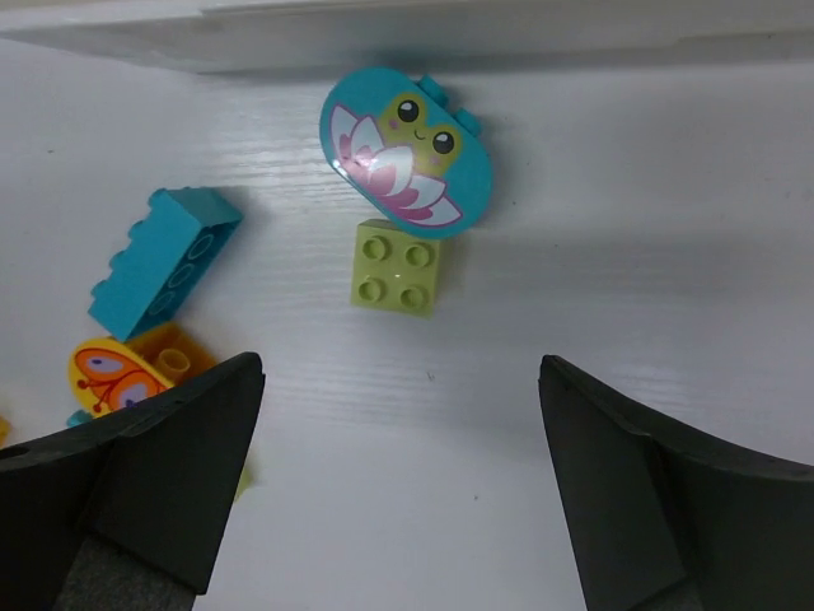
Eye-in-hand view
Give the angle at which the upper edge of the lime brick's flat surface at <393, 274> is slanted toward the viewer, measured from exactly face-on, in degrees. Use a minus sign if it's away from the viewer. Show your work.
Normal (right, down, forward): x=-0.15, y=0.26, z=-0.95
Result: 12
